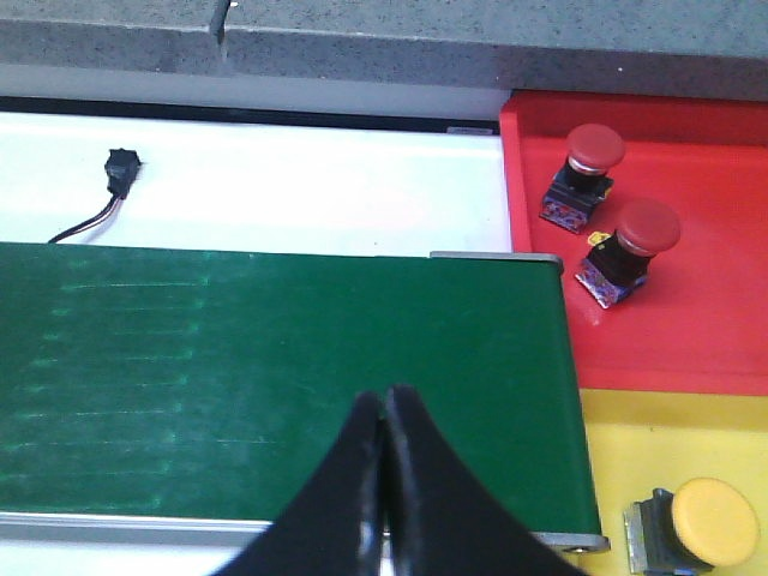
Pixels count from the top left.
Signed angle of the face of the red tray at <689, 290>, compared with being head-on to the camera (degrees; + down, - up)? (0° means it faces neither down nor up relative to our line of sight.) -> -34
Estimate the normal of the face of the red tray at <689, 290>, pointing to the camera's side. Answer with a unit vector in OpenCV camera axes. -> (0.02, -0.52, -0.86)
